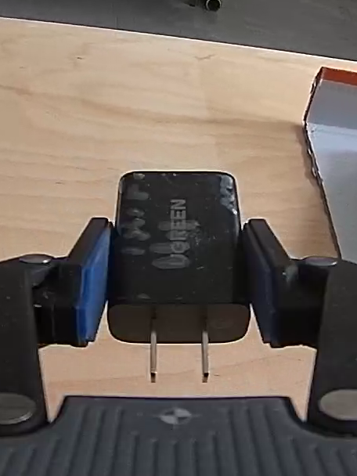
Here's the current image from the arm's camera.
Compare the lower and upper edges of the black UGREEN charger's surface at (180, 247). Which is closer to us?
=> Lower
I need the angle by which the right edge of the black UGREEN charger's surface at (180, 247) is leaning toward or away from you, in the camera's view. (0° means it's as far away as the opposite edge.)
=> 1° toward
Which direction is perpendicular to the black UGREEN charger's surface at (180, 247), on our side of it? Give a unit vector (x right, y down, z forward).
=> (-0.02, -0.58, -0.82)
